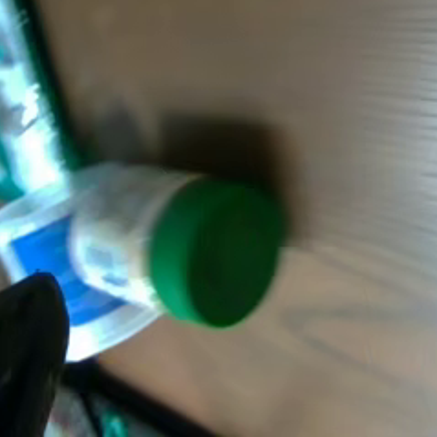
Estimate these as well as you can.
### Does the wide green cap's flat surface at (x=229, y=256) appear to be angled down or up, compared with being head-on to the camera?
Down

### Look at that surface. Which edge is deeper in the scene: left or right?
Right

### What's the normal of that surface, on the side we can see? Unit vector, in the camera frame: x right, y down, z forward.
(0.65, 0.18, -0.74)

